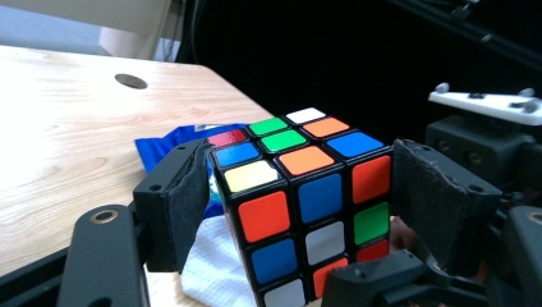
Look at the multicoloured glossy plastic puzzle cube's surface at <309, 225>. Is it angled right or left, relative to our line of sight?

Right

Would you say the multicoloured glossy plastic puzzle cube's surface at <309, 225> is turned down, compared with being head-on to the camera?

Yep

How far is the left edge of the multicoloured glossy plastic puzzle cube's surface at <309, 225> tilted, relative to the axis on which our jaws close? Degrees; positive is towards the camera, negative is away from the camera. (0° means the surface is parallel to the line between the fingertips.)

17

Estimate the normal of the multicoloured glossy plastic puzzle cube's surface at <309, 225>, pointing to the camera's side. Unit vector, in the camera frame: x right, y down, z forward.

[0.29, 0.29, -0.91]

